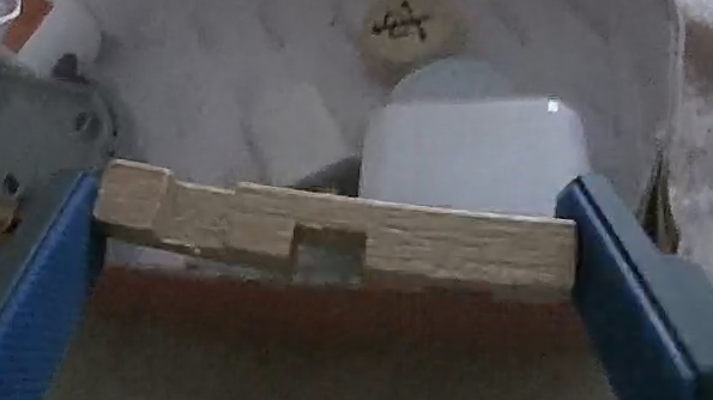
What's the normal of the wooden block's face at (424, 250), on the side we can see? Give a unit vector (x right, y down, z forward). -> x=-0.04, y=-0.31, z=-0.95
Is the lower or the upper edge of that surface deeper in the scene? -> The upper edge.
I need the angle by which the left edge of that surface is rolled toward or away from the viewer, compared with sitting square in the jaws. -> Away from the viewer by 5 deg.
